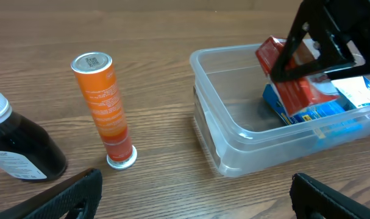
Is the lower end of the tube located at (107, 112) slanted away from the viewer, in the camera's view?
yes
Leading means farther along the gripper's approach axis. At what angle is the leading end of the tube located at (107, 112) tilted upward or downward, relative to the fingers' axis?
69 degrees downward
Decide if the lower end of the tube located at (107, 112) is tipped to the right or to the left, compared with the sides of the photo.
to the right
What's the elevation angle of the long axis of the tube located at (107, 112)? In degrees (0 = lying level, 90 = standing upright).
90 degrees
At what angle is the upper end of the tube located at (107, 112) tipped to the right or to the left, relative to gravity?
0 degrees
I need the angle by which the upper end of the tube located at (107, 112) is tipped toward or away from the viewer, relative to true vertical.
0 degrees
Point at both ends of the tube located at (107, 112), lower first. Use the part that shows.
(127, 168) and (86, 53)
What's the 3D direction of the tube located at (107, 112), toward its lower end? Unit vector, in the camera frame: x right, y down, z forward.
x=-0.05, y=0.67, z=0.74
